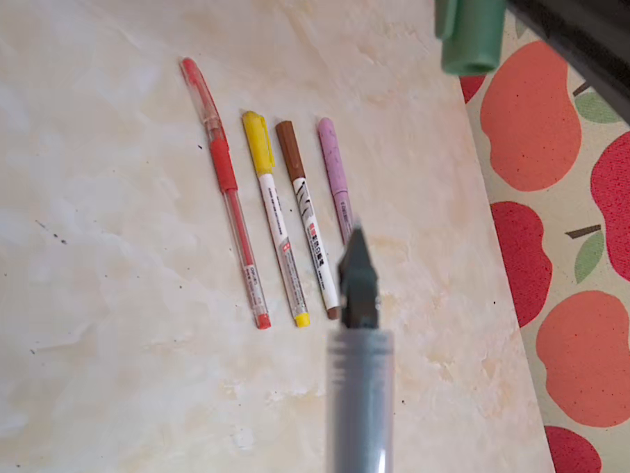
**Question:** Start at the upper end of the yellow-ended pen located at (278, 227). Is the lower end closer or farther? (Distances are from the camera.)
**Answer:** closer

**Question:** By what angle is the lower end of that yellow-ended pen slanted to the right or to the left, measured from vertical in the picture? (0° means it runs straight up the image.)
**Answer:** right by 13°

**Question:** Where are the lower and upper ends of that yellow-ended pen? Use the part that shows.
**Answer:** (302, 327) and (250, 111)

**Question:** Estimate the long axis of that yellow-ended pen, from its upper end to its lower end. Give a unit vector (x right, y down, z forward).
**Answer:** [0.23, 0.93, -0.29]

